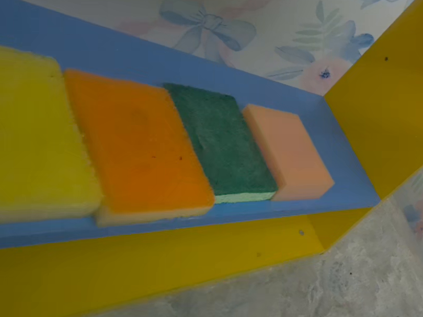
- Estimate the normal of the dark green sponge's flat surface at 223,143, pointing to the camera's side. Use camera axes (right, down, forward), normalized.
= x=0.47, y=-0.59, z=-0.65
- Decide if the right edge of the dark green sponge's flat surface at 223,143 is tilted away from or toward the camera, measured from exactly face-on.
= away
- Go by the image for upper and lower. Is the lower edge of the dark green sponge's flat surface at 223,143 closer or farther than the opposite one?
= closer
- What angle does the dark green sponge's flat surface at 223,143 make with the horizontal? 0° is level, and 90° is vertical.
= 1°
